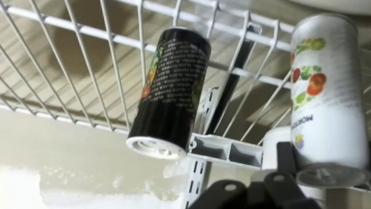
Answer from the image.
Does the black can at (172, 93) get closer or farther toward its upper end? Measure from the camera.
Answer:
Farther.
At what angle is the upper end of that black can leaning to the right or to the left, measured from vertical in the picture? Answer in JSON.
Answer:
{"direction": "right", "degrees": 18}
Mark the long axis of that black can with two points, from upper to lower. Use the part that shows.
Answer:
(192, 30) and (151, 157)
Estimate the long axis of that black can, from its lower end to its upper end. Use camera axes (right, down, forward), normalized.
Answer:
x=0.27, y=-0.89, z=0.36
